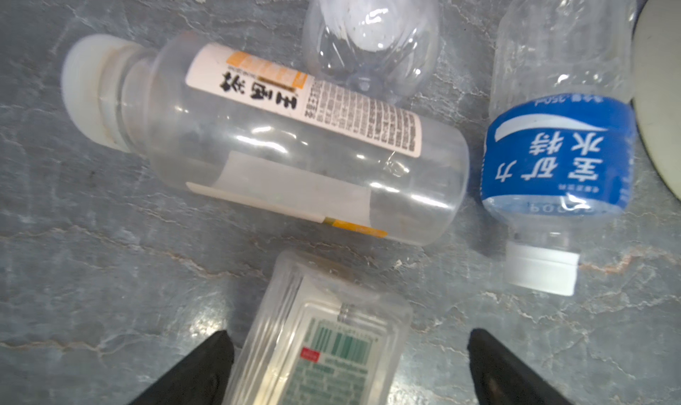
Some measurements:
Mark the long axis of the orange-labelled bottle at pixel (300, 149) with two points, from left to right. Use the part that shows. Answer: (61, 80) and (464, 197)
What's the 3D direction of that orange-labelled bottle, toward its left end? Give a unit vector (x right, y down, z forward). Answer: (-0.96, -0.23, -0.16)
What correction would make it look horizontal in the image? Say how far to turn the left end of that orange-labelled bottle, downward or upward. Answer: turn it downward by 16°
